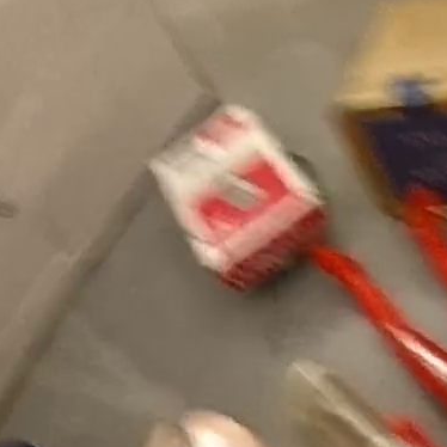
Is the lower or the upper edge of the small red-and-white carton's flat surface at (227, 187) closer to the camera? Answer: Lower
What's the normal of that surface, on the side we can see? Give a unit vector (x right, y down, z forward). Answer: (-0.50, -0.65, -0.57)
